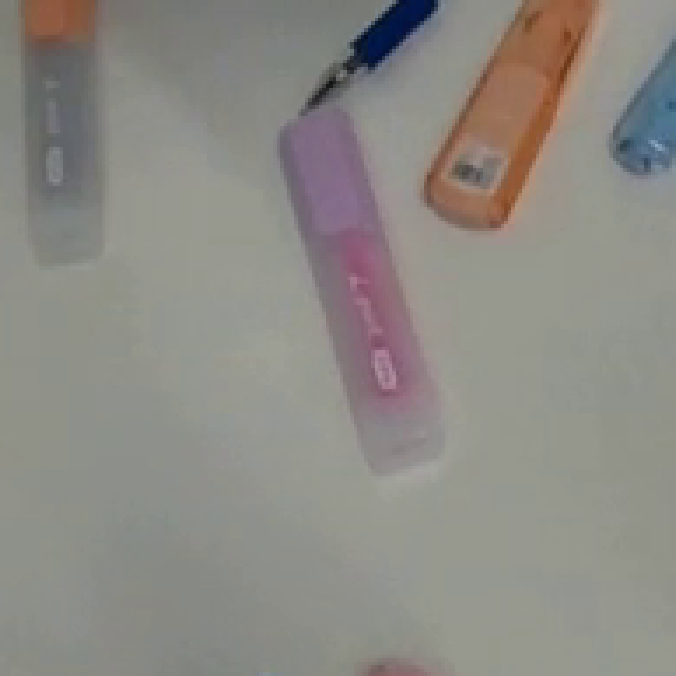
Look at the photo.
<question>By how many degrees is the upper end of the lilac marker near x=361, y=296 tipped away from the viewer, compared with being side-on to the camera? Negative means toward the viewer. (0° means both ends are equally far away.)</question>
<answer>25</answer>
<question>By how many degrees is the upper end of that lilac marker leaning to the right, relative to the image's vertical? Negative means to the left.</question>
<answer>-17</answer>
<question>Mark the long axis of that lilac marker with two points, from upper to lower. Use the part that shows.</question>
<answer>x=306, y=115 and x=412, y=466</answer>
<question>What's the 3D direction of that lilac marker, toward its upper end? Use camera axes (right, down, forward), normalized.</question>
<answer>(-0.27, -0.88, 0.39)</answer>
